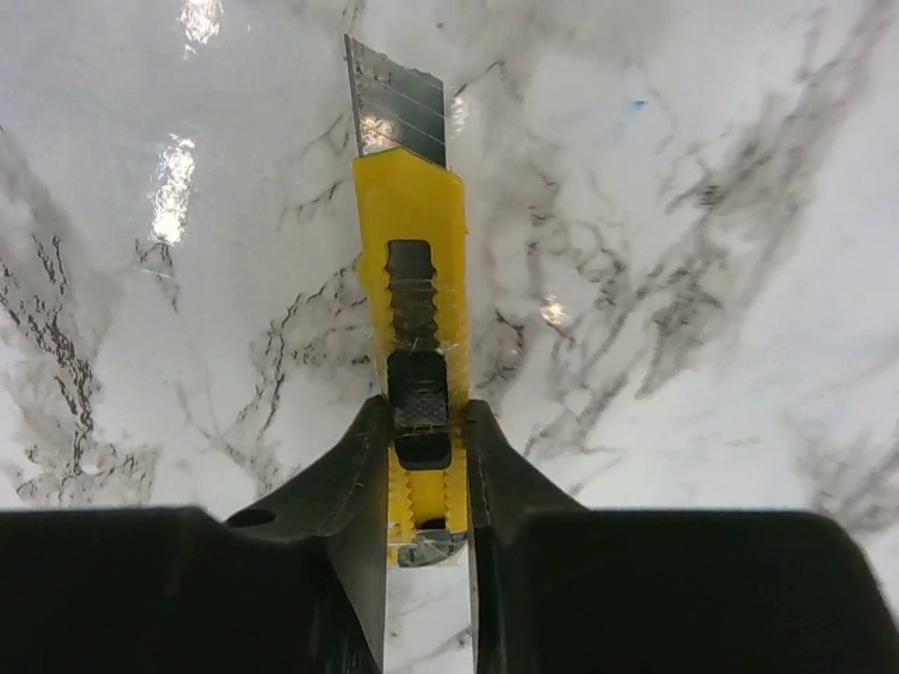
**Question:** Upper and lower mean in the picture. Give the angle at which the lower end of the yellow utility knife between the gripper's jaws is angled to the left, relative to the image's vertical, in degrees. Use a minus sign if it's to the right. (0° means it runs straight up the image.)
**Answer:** -4

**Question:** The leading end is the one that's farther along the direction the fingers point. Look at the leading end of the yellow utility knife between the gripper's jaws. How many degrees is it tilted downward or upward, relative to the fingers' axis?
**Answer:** upward by 69 deg

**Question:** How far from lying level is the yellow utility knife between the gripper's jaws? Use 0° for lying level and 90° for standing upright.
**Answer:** 1 deg

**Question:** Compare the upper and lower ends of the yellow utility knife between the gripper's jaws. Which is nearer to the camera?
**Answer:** the upper end

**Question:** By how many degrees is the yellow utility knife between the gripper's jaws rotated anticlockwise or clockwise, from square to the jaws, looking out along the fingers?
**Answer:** anticlockwise by 1 deg

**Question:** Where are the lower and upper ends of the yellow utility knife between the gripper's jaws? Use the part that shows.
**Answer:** column 436, row 564 and column 397, row 35

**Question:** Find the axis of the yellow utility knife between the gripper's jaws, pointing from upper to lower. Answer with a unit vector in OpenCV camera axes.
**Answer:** x=0.04, y=0.88, z=0.48

